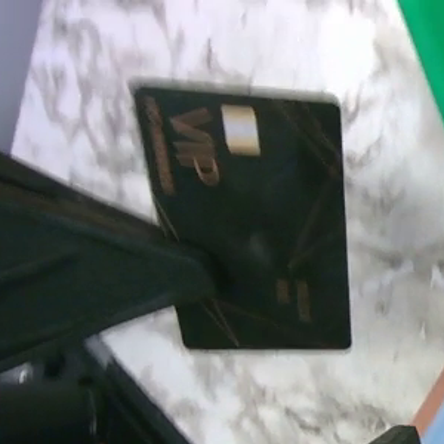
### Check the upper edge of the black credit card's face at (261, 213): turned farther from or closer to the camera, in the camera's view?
closer

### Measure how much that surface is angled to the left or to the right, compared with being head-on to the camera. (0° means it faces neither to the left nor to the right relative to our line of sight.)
12° left

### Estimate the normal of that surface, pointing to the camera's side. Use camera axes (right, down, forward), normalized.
[-0.23, 0.32, -0.92]

